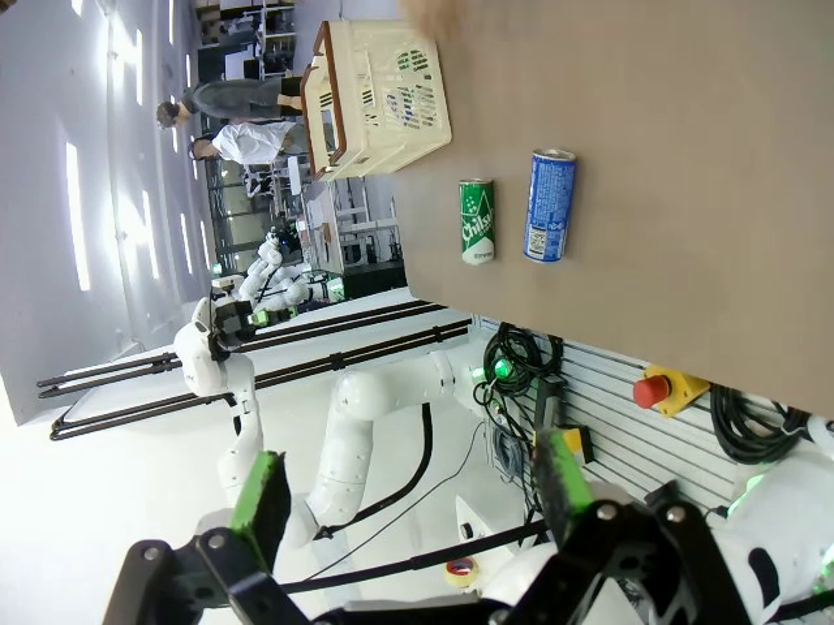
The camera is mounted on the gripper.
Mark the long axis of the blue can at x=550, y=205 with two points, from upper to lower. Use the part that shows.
x=556, y=149 and x=542, y=262

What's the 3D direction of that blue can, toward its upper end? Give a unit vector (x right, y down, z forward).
(0.01, -0.85, -0.52)

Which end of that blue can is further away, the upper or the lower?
Lower.

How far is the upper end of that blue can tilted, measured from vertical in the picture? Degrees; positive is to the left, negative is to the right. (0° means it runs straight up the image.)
-7

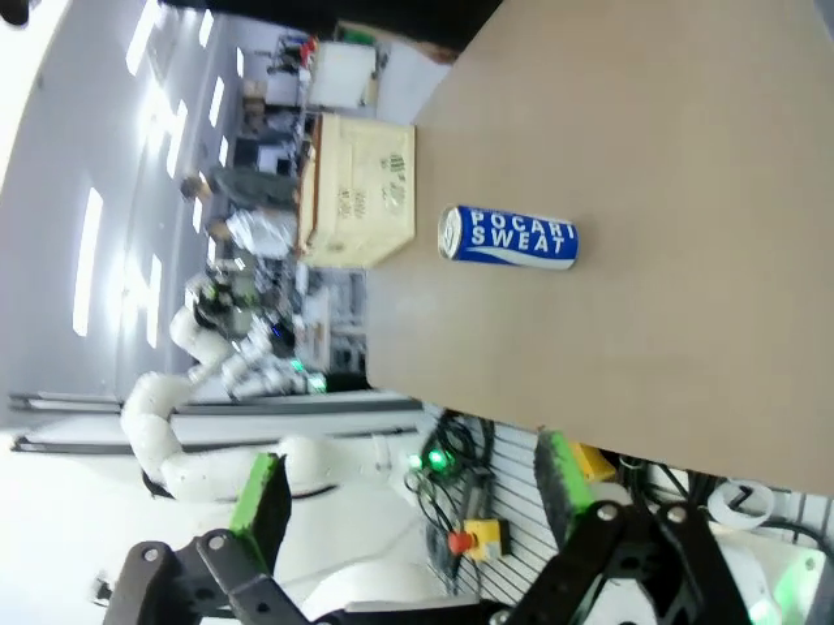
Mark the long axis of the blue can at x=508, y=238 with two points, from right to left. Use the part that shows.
x=577, y=250 and x=438, y=228

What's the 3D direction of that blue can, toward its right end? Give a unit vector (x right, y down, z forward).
(0.94, 0.06, 0.33)

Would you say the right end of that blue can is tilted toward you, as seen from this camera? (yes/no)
No.

